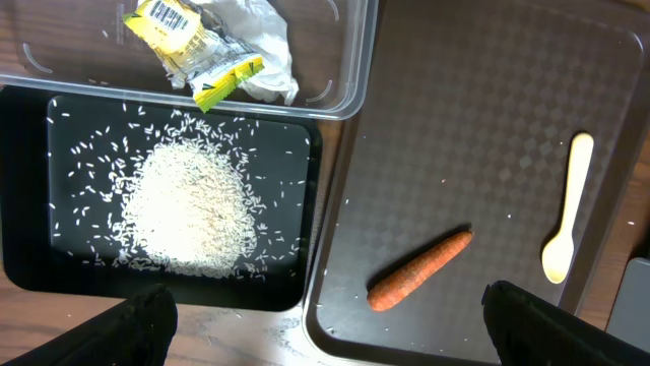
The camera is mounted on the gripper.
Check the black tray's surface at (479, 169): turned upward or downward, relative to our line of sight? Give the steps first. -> Normal (right, down, forward): [0.05, 0.17, -0.98]
Result: Down
